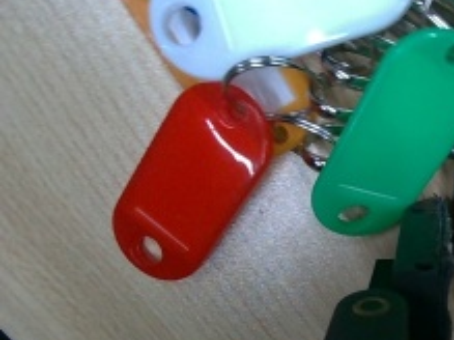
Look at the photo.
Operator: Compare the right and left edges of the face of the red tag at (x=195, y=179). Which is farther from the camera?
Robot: Left
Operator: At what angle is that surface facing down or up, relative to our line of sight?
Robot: Down by 17 deg
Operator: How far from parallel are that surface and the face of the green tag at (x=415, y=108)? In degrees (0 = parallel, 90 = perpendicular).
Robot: 15 deg
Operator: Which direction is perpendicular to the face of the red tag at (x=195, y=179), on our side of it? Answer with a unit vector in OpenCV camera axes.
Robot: x=-0.35, y=0.25, z=-0.90
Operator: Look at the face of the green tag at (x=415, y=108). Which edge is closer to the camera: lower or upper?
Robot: Upper
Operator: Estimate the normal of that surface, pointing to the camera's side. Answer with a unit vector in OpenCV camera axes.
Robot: x=-0.18, y=0.45, z=-0.88
